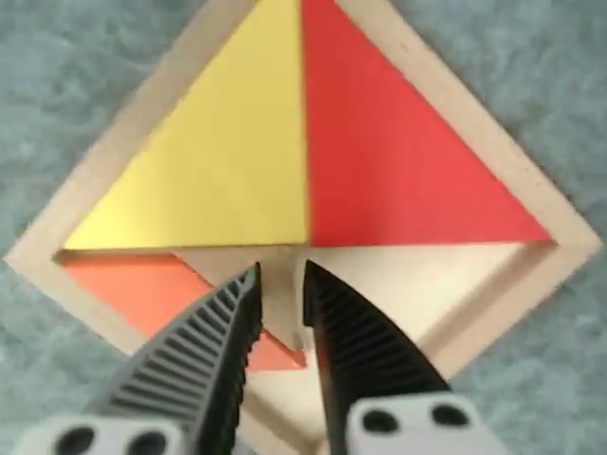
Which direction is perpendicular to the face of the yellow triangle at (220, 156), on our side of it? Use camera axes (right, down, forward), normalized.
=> x=-0.01, y=0.28, z=-0.96
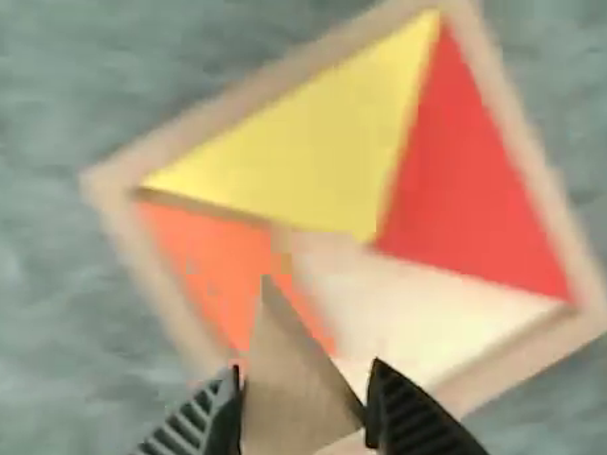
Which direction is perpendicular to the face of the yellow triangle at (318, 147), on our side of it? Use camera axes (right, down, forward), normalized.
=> x=0.06, y=0.00, z=-1.00
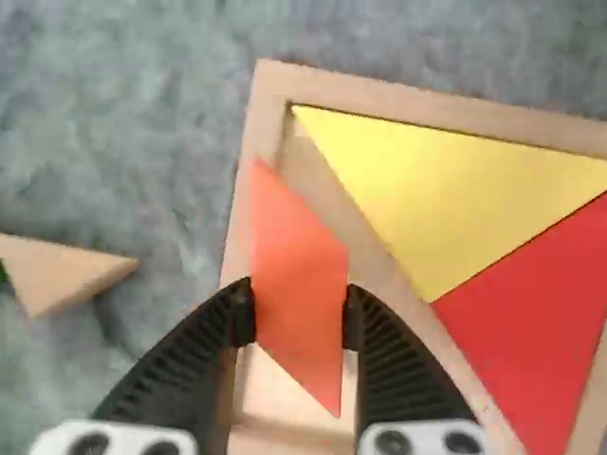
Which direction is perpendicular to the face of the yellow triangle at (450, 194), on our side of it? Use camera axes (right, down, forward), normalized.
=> x=-0.09, y=0.11, z=-0.99
